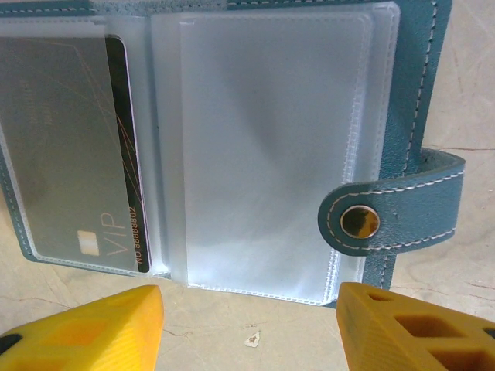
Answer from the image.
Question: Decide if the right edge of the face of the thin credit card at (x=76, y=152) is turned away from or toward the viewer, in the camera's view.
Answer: Toward the viewer

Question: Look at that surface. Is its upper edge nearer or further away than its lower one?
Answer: Nearer

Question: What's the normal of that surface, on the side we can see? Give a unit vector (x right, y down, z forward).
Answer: (-0.18, 0.35, -0.92)

